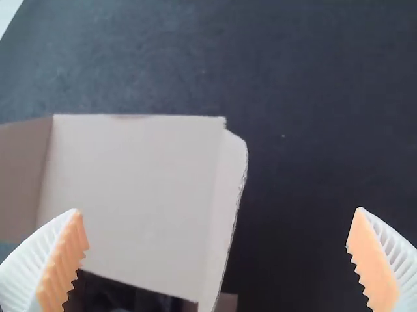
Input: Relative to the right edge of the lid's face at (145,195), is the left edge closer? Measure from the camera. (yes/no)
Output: no
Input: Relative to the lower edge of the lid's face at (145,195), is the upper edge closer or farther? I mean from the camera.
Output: farther
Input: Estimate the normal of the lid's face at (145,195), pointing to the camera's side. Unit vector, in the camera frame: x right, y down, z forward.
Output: [-0.30, -0.27, -0.91]
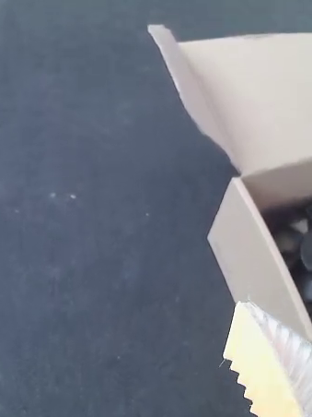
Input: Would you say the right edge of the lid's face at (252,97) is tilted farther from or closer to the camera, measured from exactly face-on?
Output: farther
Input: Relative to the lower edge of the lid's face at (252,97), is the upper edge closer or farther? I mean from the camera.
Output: farther
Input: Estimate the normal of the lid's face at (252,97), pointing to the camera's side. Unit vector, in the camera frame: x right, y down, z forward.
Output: [0.12, -0.45, -0.89]
